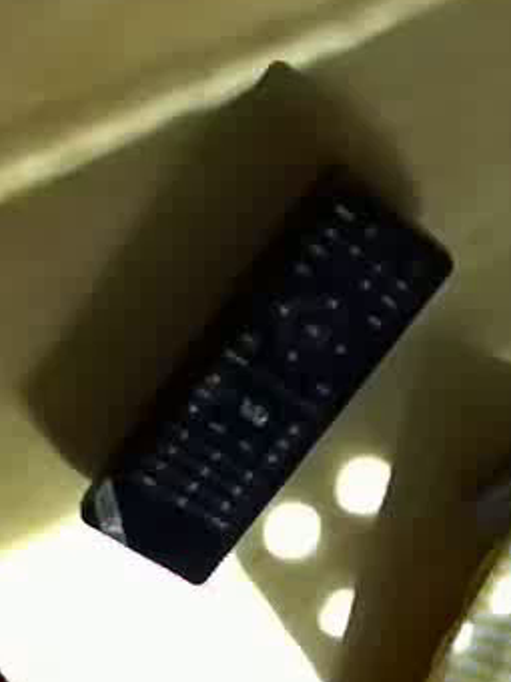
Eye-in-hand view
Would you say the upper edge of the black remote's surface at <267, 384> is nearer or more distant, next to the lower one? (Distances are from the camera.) Nearer
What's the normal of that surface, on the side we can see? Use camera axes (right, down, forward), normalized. [0.04, 0.33, -0.94]
